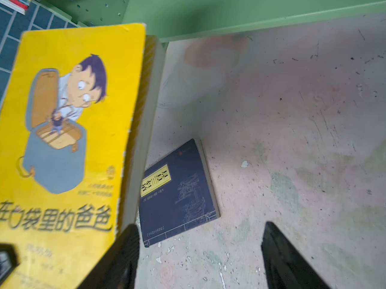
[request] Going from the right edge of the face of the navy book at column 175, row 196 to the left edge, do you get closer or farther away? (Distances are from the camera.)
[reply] Farther away
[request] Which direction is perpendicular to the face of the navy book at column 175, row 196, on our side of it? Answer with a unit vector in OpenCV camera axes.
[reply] [-0.63, -0.13, -0.76]
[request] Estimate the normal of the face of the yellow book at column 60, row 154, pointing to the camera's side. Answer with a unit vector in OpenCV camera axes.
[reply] [-0.23, -0.07, -0.97]
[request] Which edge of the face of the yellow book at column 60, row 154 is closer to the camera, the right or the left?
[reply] The right edge
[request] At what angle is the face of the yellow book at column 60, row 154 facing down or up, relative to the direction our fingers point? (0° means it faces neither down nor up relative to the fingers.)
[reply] 39 degrees up
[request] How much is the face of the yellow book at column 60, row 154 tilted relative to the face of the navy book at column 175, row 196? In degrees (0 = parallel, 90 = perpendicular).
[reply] 26 degrees
